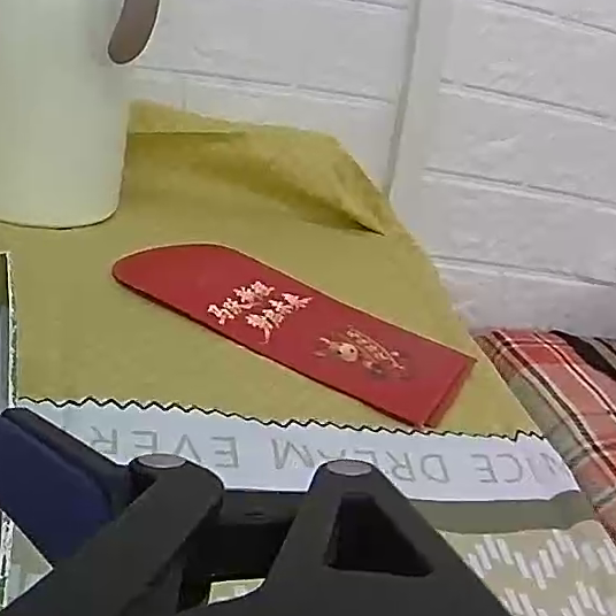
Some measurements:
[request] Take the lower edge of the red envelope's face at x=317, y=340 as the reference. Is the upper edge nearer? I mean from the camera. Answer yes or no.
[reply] No
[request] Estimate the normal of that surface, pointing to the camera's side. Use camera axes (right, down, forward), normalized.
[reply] [0.23, -0.89, -0.40]
